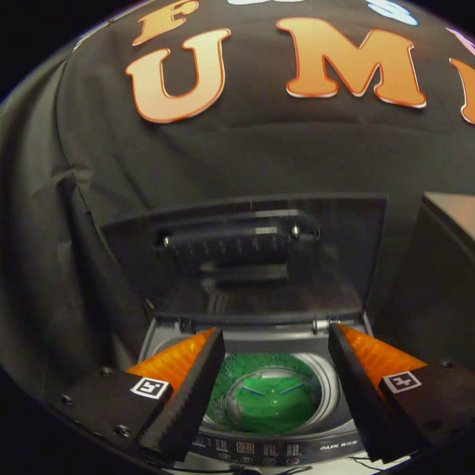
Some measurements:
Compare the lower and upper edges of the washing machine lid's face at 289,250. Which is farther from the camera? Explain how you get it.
Normal (right, down, forward): x=-0.17, y=0.50, z=-0.85
Result: lower
